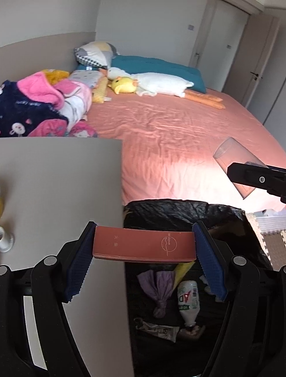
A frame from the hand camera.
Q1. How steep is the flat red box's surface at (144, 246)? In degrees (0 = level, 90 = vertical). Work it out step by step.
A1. Normal (right, down, forward): (0.14, -0.45, -0.88)
Up: (0.17, -0.63, -0.76)
Result: 12 degrees

